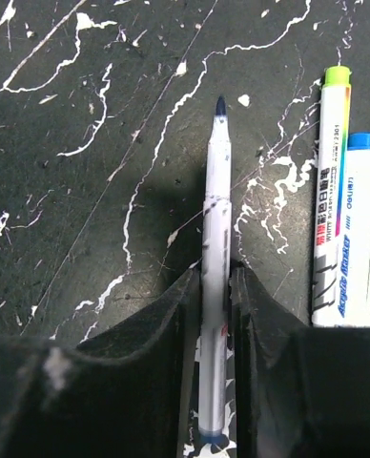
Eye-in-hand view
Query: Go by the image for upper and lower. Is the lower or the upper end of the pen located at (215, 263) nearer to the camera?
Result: the upper end
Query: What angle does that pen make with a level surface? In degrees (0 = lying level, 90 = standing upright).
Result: 1 degree
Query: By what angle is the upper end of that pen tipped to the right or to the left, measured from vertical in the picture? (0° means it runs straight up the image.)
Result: 2 degrees to the right
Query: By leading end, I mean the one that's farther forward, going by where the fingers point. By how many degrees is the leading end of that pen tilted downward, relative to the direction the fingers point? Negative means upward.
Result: -45
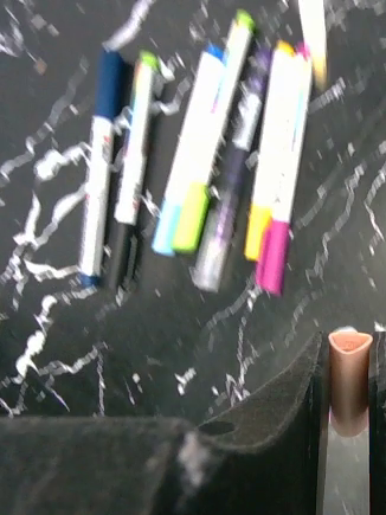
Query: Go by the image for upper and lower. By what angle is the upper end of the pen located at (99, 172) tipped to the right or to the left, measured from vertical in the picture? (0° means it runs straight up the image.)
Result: 5 degrees to the right
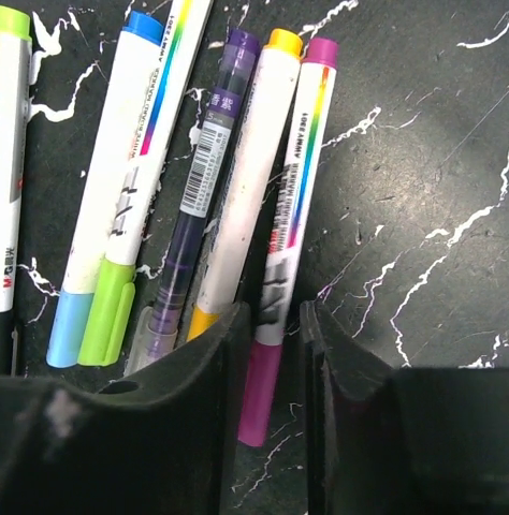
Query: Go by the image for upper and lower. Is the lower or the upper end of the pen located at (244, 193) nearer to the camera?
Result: the upper end
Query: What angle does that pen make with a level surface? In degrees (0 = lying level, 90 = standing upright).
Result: 1 degree
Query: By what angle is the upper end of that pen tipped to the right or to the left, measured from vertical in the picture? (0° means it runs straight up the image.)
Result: 14 degrees to the right
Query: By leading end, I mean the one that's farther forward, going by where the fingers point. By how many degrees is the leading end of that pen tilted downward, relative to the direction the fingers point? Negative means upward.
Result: -55
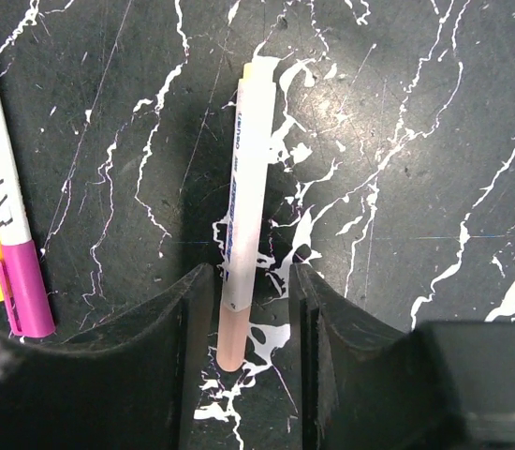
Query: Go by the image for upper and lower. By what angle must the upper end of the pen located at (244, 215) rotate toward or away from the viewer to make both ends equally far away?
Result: turn it 18 degrees away from the viewer
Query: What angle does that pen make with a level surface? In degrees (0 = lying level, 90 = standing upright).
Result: 1 degree
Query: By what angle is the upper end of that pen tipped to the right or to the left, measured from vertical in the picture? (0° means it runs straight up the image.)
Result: 6 degrees to the right
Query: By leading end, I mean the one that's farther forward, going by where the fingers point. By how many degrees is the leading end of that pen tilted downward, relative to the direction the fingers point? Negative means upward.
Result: -57
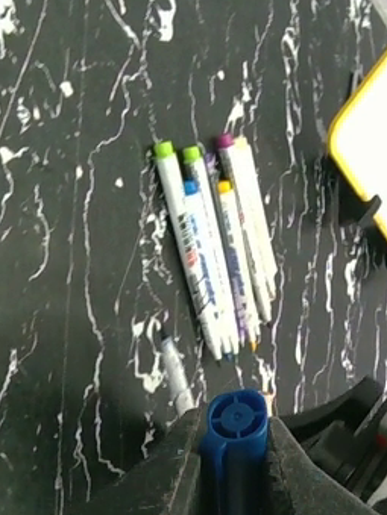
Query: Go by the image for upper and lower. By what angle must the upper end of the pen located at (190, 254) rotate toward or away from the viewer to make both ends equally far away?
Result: turn it 16 degrees away from the viewer
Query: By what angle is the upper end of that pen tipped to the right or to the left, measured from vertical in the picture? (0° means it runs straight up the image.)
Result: 15 degrees to the left
